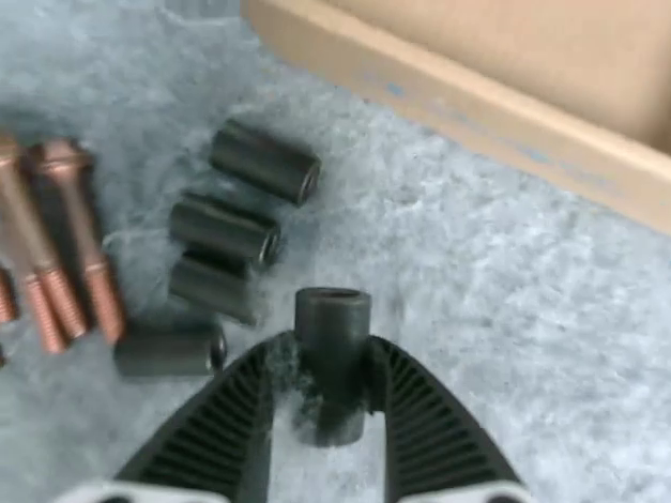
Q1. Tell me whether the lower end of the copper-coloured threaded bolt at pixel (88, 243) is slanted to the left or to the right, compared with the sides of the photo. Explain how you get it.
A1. Ends: lower (118, 341); upper (55, 139)
Result: right

